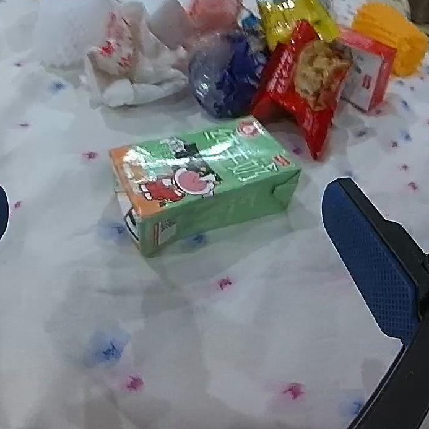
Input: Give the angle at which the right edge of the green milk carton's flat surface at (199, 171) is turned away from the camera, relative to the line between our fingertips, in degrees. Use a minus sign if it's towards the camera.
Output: 1
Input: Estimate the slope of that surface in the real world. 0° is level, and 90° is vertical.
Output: 2°
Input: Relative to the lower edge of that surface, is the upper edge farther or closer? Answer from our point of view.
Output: farther
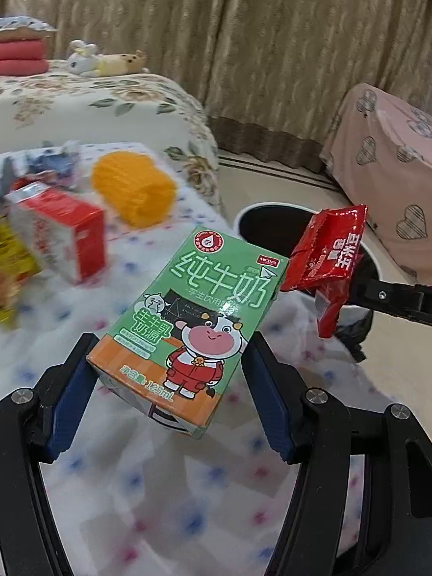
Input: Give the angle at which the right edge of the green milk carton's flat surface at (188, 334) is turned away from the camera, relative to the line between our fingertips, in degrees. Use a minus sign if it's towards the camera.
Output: -4
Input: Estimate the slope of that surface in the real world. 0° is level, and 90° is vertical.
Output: 12°
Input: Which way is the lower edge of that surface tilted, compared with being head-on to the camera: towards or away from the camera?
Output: towards
